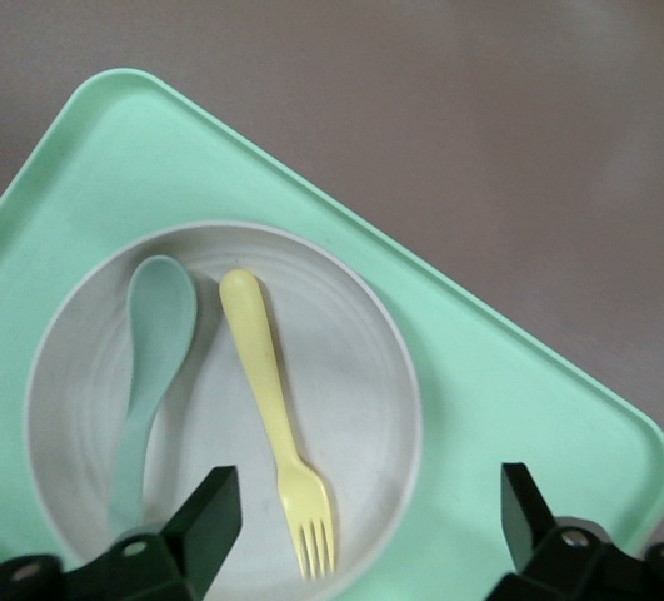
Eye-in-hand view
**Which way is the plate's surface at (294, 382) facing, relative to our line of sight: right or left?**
Left

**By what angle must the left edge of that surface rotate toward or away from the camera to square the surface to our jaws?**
0 degrees

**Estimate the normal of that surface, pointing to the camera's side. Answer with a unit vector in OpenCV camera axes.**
[-0.14, -0.02, -0.99]

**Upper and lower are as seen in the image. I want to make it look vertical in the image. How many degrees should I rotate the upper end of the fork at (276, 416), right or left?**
Turn it right by 17 degrees

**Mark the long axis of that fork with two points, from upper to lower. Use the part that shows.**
(232, 269) and (324, 575)

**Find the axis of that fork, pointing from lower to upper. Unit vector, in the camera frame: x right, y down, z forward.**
[-0.29, -0.96, 0.06]

